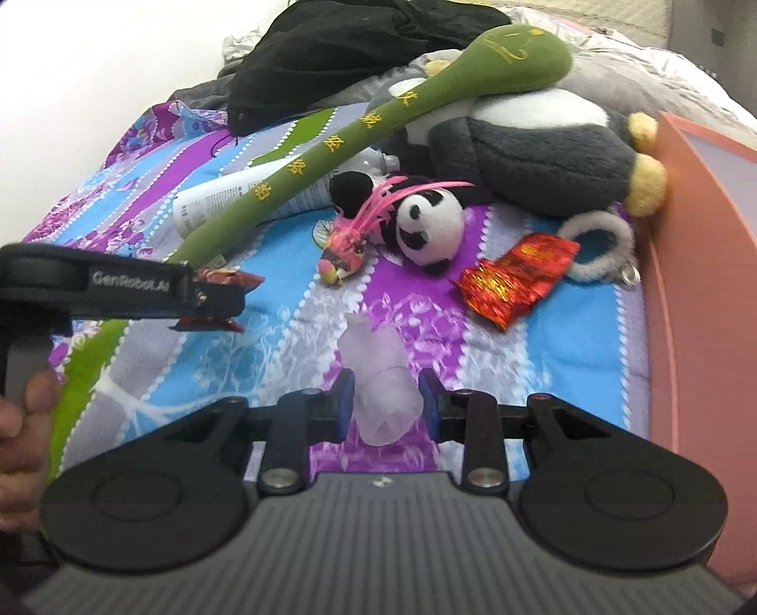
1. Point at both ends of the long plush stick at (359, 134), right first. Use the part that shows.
(561, 36) and (177, 270)
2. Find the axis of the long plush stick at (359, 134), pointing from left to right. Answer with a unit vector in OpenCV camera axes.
[0.84, -0.52, -0.14]
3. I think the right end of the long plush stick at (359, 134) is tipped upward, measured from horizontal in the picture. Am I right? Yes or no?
yes
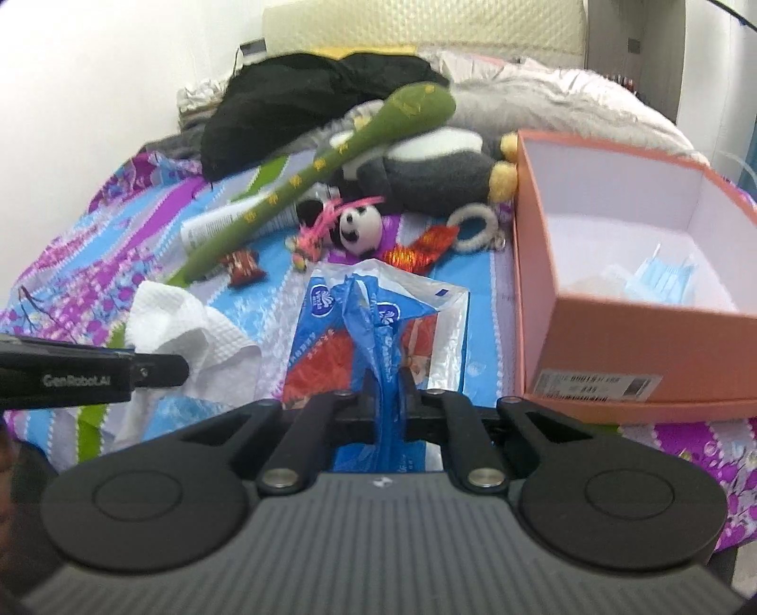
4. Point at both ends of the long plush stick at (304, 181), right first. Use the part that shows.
(448, 90) and (173, 289)
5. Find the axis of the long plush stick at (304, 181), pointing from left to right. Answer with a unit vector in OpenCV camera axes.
[0.79, -0.61, 0.03]
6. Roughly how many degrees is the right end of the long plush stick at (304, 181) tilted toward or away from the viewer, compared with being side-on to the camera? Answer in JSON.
{"direction": "away", "degrees": 5}
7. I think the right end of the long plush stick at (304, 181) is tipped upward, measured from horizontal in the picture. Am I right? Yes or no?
yes
